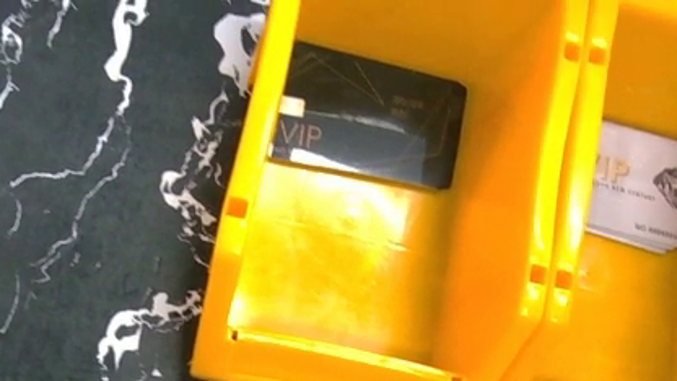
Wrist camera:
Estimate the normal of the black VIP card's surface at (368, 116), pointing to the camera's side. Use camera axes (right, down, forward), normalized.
[0.23, -0.33, -0.92]
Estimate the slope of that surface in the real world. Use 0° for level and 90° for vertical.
1 deg
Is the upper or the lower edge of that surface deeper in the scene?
The upper edge
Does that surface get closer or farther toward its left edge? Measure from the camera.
Closer
